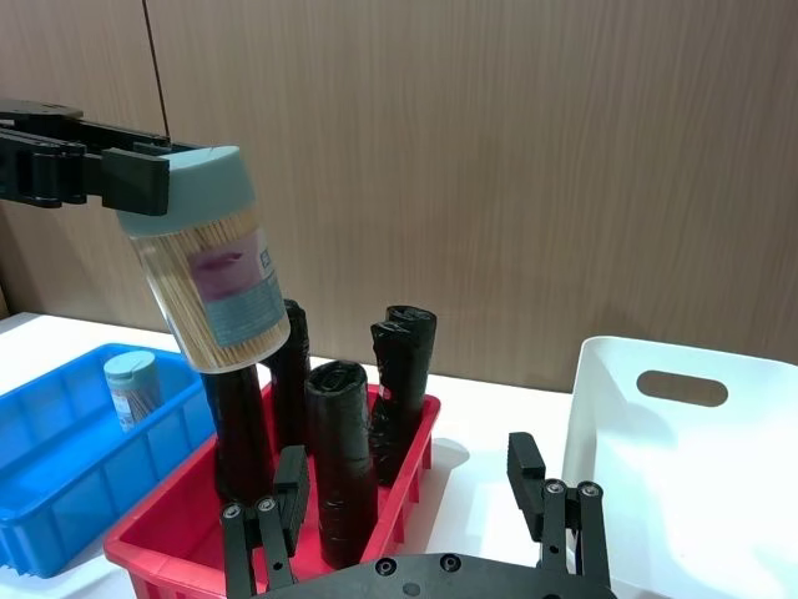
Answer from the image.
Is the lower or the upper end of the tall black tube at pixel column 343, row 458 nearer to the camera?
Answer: upper
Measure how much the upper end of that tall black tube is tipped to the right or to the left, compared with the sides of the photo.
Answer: left by 6°
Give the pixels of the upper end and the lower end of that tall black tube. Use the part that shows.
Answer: column 333, row 361 and column 354, row 566
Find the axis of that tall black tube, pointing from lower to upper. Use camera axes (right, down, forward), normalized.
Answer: (-0.04, -0.93, -0.38)
